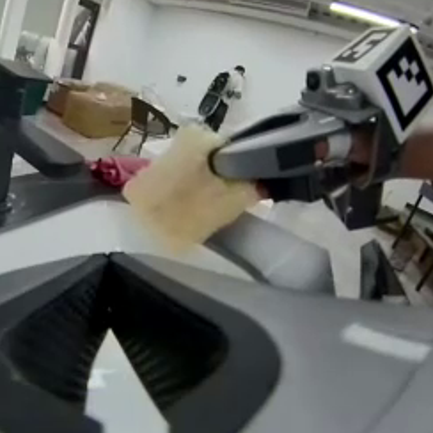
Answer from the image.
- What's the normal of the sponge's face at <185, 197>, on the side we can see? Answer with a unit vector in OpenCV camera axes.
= x=0.20, y=0.35, z=-0.92
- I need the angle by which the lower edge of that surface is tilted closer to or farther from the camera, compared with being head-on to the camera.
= farther from the camera by 17°
